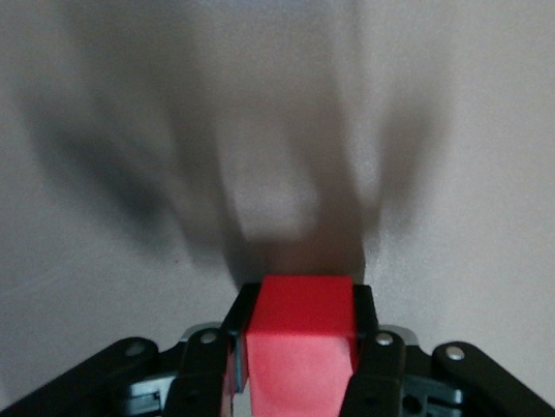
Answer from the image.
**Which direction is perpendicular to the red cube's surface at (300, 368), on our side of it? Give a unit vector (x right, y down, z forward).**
(-0.16, 0.32, -0.93)

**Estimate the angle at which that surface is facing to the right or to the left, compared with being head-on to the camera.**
7° left

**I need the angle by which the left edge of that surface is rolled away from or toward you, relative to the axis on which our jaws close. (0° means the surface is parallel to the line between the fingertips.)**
2° away

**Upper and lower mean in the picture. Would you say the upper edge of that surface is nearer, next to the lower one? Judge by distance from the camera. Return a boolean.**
True

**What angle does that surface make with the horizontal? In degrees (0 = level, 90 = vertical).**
9°

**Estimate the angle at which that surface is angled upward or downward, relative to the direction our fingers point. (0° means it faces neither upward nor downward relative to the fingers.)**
9° down

